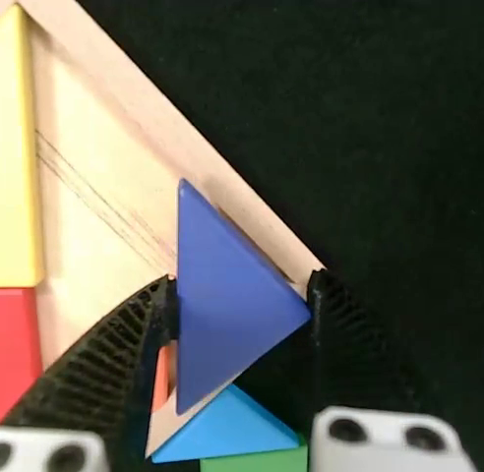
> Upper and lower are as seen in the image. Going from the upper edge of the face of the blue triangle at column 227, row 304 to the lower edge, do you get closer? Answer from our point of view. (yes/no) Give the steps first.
Normal (right, down, forward): (-0.03, 0.24, -0.97)
Result: no
